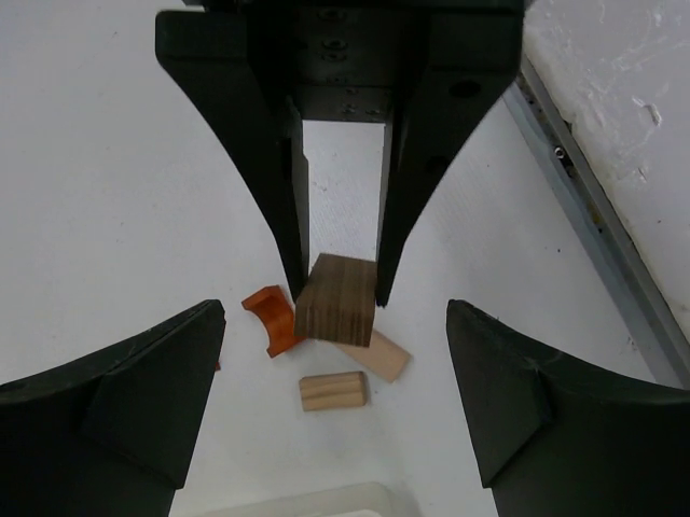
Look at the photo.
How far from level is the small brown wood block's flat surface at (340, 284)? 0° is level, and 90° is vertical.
72°

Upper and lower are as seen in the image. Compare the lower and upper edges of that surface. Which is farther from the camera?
upper

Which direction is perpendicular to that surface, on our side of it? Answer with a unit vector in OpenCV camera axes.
(0.09, -0.94, -0.34)

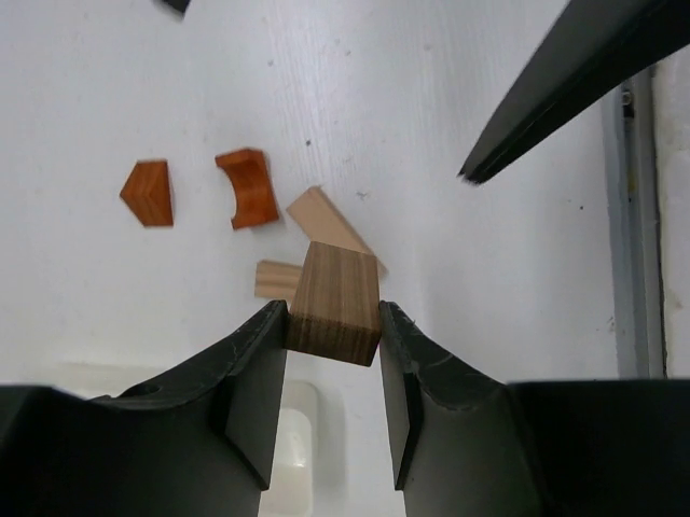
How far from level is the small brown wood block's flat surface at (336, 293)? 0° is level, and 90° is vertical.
76°

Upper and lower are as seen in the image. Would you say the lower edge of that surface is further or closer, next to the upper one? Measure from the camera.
closer

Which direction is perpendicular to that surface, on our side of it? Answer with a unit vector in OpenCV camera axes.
(0.19, -0.88, -0.43)

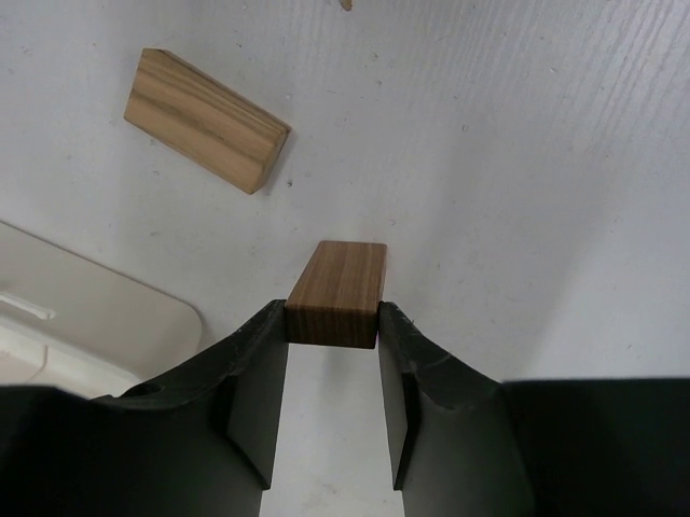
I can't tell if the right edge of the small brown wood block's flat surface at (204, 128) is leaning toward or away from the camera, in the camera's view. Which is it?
toward

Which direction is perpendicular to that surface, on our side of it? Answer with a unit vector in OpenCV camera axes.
(-0.16, 0.37, -0.92)

